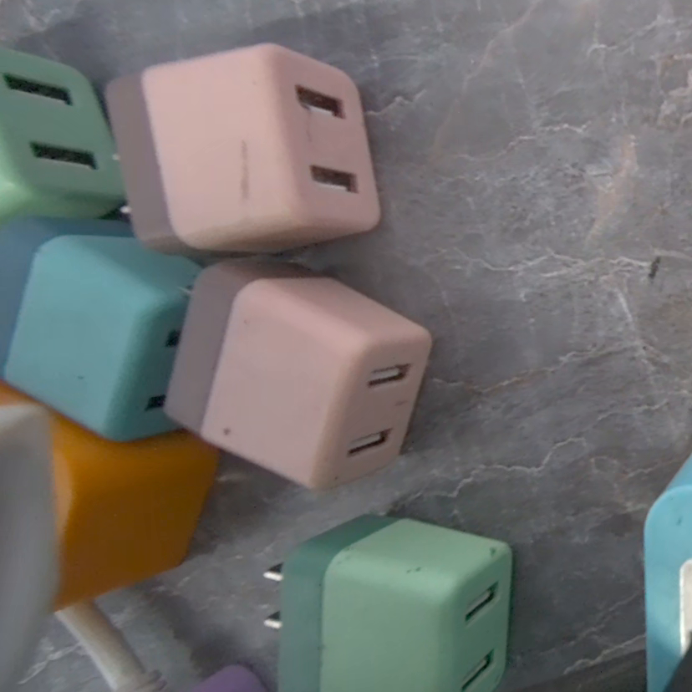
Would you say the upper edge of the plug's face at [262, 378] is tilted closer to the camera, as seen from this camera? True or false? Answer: True
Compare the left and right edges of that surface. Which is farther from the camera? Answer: Left
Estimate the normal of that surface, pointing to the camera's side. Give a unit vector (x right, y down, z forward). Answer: (-0.70, 0.10, -0.71)
